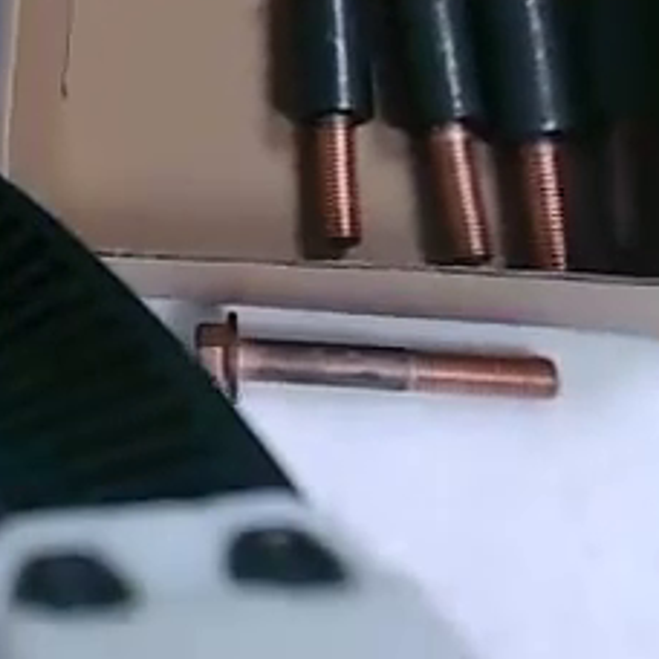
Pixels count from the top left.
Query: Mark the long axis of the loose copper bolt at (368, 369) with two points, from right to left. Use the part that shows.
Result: (558, 382) and (195, 356)
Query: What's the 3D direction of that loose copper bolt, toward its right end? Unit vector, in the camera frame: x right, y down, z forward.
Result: [1.00, 0.01, -0.07]
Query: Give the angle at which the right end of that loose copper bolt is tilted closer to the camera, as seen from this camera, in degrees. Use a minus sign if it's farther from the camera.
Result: 2
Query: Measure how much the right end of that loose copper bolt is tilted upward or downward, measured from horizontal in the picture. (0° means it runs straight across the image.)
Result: 4 degrees down
